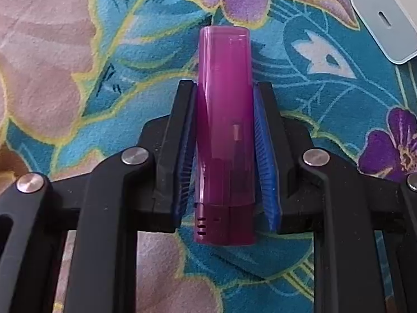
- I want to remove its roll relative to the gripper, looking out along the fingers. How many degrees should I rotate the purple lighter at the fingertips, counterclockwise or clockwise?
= turn it 2° counterclockwise
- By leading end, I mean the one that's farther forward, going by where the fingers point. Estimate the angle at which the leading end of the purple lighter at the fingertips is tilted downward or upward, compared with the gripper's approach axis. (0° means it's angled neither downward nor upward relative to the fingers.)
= 46° upward
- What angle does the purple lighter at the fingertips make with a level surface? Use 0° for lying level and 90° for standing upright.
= 0°
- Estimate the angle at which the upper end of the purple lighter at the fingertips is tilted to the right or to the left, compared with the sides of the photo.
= 2° to the right
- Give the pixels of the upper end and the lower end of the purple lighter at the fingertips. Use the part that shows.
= (228, 26) and (222, 244)
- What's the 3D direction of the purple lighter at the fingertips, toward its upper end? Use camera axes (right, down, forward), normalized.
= [0.04, -1.00, 0.04]
